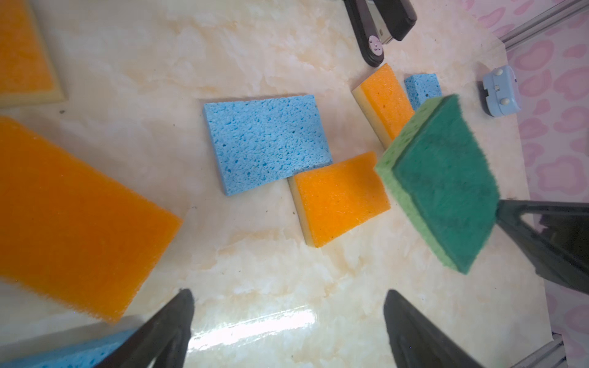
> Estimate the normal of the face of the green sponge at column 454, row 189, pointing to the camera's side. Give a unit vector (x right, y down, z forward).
[0.39, 0.01, -0.92]
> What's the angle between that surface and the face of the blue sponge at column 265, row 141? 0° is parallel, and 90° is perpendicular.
10°
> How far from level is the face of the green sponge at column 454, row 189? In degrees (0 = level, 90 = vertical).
10°
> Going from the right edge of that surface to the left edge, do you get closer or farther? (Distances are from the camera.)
Closer
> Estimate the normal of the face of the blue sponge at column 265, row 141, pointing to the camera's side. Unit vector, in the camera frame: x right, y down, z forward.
[0.47, -0.14, -0.87]
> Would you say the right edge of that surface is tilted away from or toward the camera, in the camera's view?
Away from the camera
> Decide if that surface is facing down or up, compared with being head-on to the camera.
Up
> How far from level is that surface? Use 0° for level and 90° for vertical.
0°
